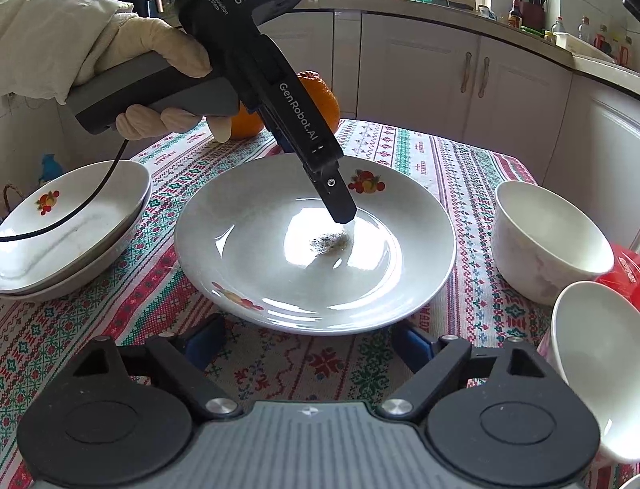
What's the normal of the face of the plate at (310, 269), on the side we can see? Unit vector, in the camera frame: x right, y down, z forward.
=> (0.05, -0.72, -0.69)
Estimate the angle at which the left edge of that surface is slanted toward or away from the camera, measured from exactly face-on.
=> toward by 2 deg
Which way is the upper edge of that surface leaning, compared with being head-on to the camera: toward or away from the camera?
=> away
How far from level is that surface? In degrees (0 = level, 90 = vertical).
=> 4 deg
